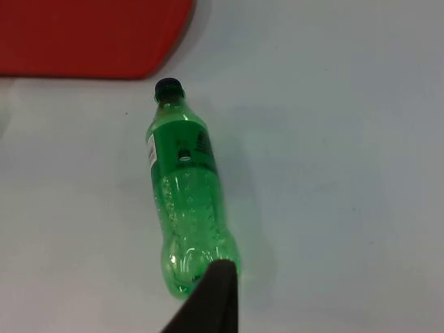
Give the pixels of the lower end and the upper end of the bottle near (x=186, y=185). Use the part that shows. (x=203, y=294) and (x=168, y=78)
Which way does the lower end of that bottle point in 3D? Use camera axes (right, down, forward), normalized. (0.17, 0.71, -0.69)
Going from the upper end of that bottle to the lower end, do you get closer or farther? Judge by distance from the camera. closer
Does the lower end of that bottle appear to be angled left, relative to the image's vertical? no
